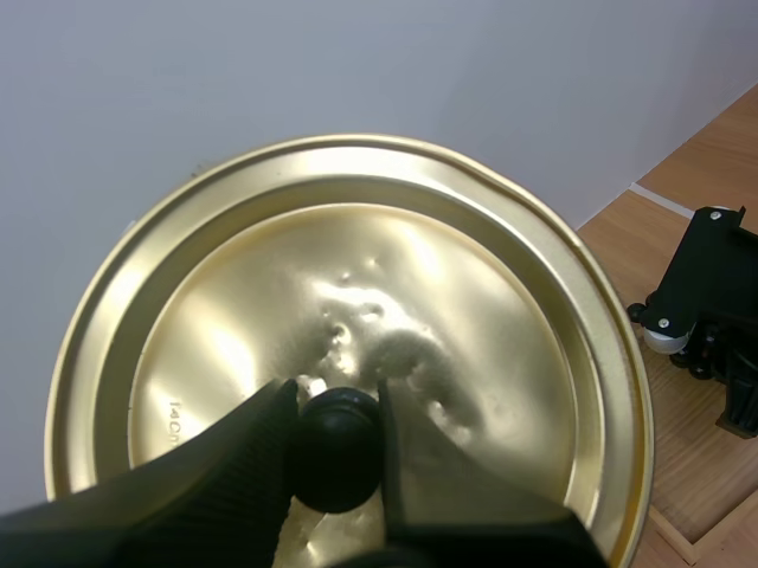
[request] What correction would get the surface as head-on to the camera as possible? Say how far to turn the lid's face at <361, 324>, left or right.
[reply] turn it 5 degrees right
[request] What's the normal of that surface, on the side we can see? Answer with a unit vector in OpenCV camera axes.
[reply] [-0.06, -0.08, -0.99]
